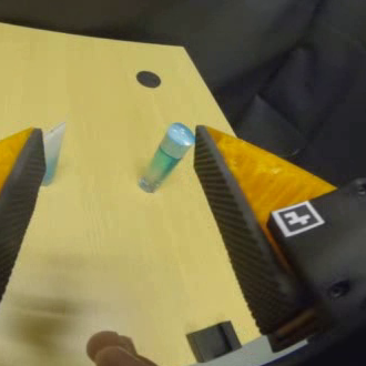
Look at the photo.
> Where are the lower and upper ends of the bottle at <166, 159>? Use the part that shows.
<144, 191> and <187, 126>
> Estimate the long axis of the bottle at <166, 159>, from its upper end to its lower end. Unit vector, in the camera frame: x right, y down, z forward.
(-0.34, 0.52, 0.78)
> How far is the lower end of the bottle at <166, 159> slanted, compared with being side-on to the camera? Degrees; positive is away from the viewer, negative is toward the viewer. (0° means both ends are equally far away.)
50
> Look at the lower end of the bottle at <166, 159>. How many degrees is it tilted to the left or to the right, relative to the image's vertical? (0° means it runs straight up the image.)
To the left by 33°.
